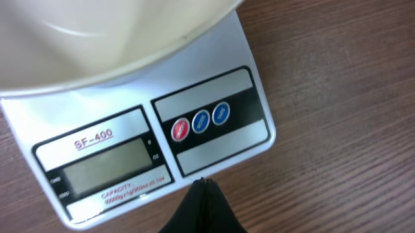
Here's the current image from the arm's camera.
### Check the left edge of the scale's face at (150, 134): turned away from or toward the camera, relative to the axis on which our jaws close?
Toward

